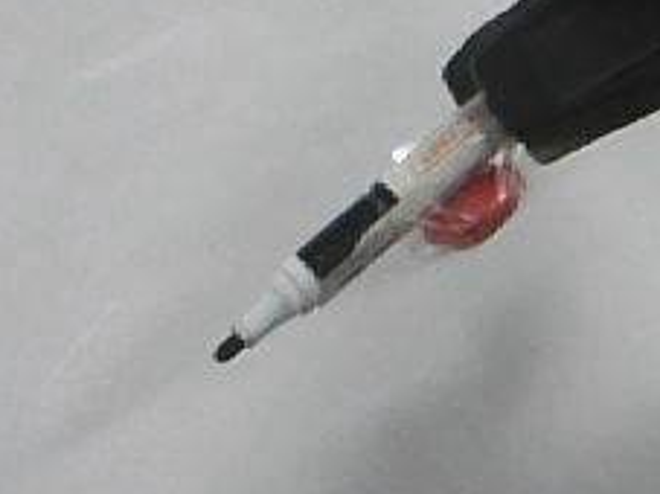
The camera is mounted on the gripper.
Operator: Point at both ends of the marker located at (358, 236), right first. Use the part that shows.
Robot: (495, 117) and (217, 360)
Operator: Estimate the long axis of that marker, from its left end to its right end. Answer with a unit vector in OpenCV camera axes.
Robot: x=0.74, y=-0.67, z=0.04
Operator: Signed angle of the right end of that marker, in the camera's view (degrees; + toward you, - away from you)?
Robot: -4
